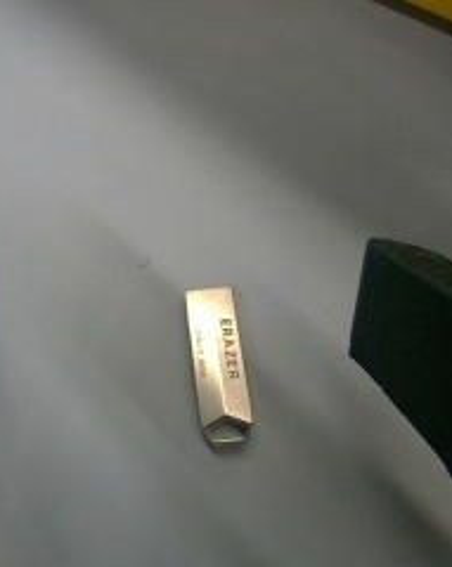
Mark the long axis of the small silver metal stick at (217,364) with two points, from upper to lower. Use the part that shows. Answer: (207,288) and (228,444)
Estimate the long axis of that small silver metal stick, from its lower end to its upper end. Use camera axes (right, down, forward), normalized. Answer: [-0.14, -0.88, 0.45]
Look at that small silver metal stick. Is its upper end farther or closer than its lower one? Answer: Farther
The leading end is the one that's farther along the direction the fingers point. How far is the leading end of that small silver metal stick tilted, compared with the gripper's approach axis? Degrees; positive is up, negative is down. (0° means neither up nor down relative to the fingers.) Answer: 44
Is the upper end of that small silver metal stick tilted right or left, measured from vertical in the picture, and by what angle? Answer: 8° left
